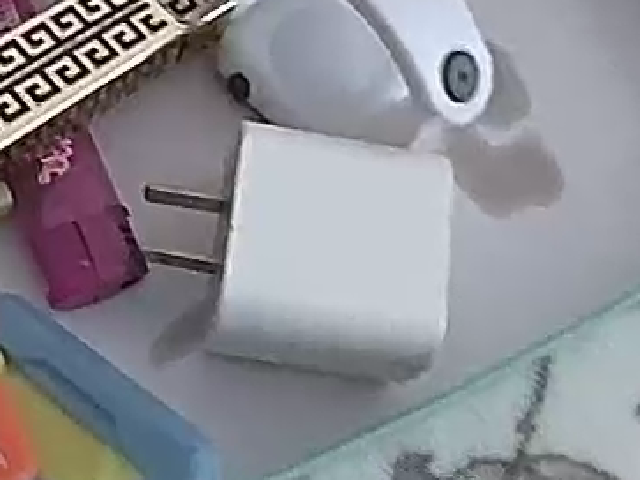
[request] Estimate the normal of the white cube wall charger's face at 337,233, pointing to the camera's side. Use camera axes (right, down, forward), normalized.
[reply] (0.24, -0.34, -0.91)
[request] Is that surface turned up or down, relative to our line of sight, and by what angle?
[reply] up by 21°
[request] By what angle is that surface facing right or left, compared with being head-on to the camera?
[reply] right by 16°
